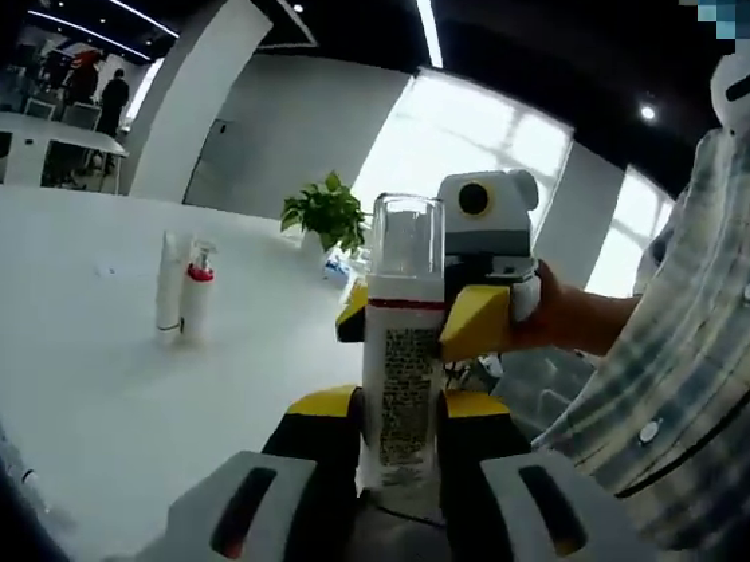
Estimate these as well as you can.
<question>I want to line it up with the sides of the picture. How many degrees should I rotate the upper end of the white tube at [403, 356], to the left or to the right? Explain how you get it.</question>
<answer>Ends: upper [408, 195]; lower [394, 512]
Result: turn it 2° to the left</answer>
